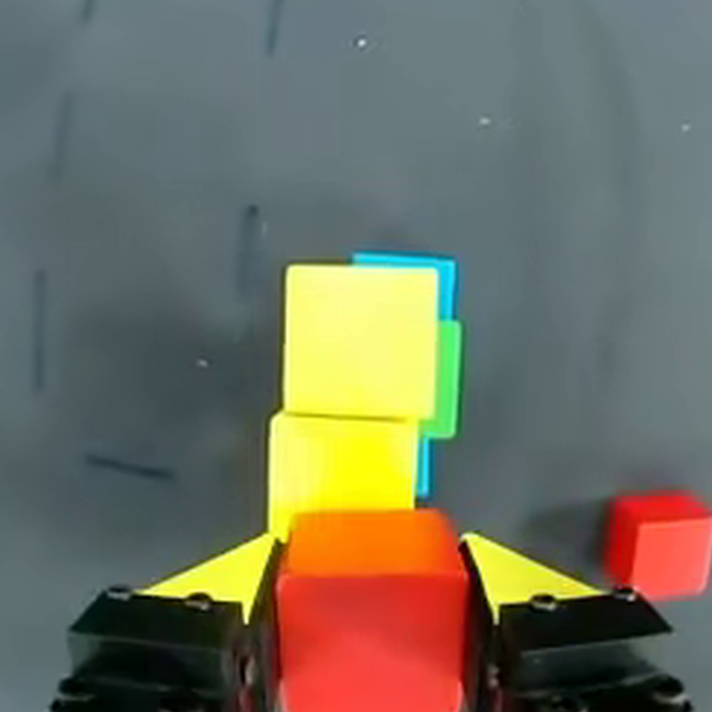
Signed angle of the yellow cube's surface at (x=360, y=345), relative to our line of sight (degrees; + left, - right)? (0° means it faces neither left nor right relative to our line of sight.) 4
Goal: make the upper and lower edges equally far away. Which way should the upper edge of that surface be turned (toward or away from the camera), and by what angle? turn it away from the camera by 4°
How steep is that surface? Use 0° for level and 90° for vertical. 1°
